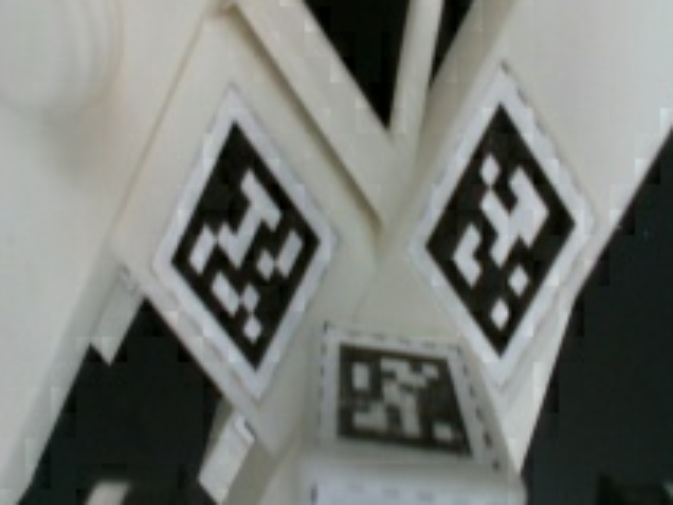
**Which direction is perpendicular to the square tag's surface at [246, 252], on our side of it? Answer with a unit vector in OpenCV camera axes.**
[-0.02, 0.29, -0.96]

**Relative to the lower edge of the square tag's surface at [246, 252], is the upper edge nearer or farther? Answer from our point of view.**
Nearer.

